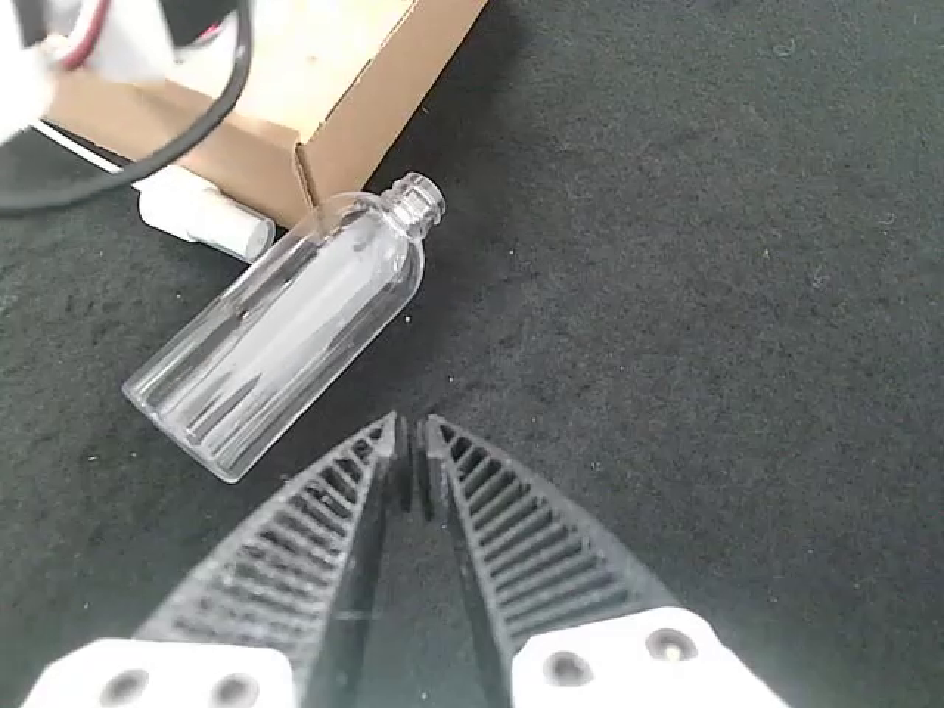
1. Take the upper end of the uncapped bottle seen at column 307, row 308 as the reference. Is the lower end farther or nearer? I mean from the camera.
nearer
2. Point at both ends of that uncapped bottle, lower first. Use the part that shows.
column 173, row 442 and column 431, row 182
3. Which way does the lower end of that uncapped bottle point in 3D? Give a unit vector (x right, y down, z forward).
(-0.59, 0.71, -0.38)
